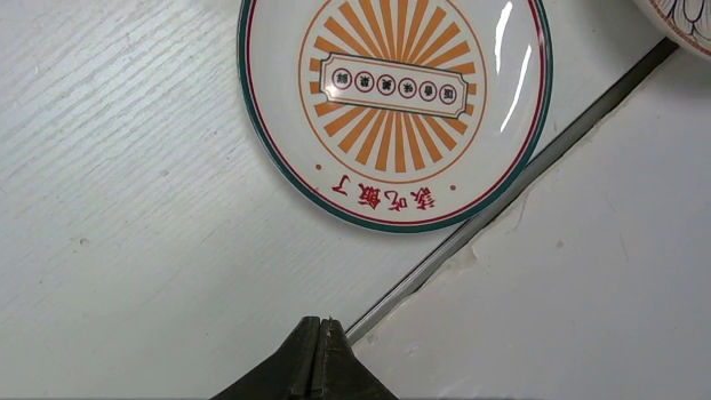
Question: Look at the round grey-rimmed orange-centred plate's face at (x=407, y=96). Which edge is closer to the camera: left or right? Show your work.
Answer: Normal (right, down, forward): [0.25, -0.04, -0.97]
Result: Left.

